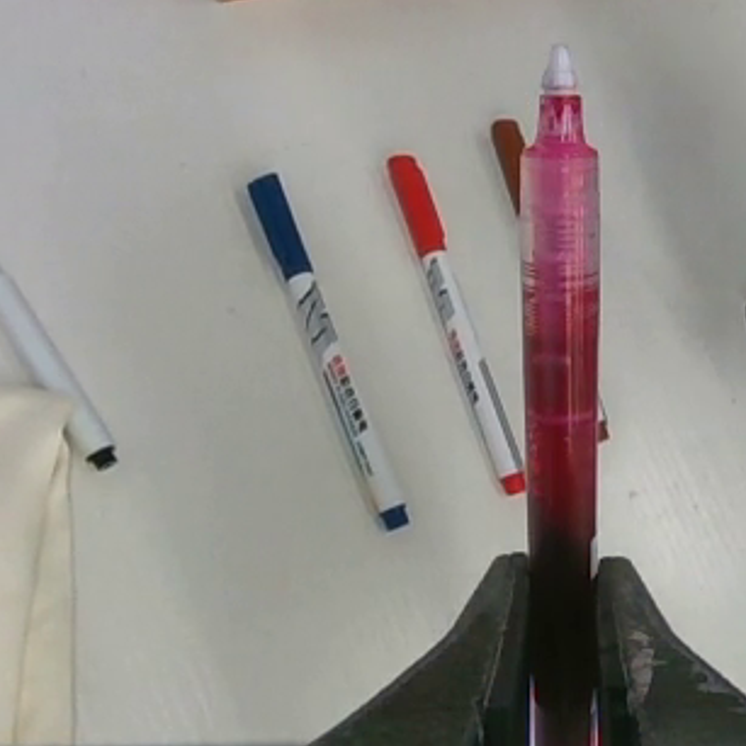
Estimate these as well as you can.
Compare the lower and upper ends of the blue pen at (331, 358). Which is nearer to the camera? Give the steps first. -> Ends: upper (261, 176); lower (397, 529)
Axis, lower to upper (right, down, forward): [-0.35, -0.92, 0.20]
Result: the lower end
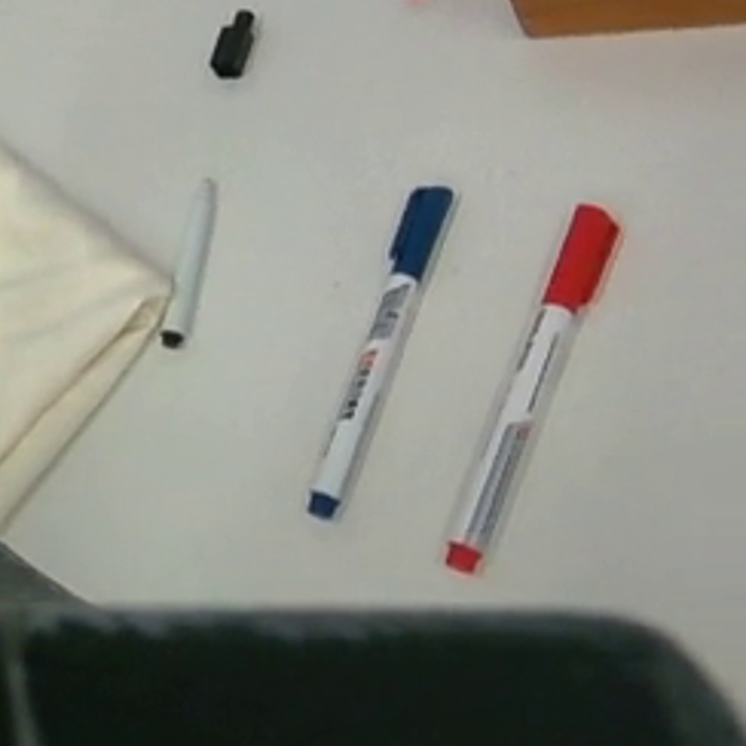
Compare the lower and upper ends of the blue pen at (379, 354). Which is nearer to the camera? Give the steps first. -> Ends: upper (437, 186); lower (321, 519)
Axis, lower to upper (right, down, forward): [0.30, -0.90, 0.33]
Result: the lower end
